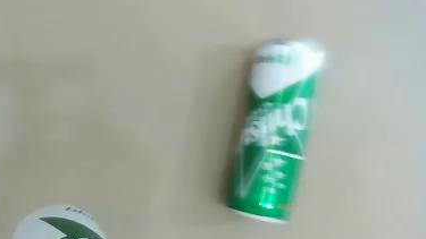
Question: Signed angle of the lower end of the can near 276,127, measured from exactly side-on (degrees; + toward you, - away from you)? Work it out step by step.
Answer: Ends: lower 256,218; upper 288,36
Axis, upper to lower (right, down, forward): (-0.19, 0.98, -0.09)
Result: 6

